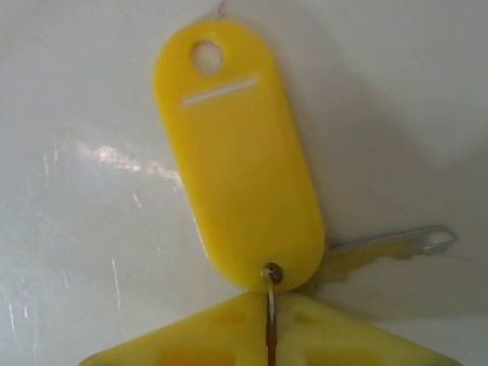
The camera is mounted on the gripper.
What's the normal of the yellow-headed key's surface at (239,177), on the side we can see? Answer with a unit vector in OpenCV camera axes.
[-0.25, 0.32, -0.91]
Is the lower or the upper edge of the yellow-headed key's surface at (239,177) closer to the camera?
the upper edge
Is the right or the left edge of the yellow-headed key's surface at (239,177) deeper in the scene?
the left edge
